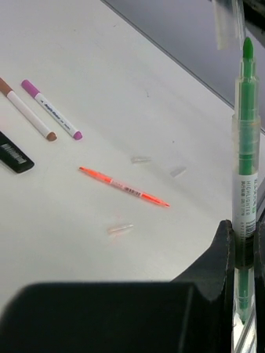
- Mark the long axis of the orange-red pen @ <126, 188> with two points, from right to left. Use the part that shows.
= <168, 207> and <79, 168>
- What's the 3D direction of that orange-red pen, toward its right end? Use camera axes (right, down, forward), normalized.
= x=0.90, y=0.43, z=0.01
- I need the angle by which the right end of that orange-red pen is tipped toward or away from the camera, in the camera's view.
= 1 degree away from the camera
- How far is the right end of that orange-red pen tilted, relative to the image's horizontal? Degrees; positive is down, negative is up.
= 24
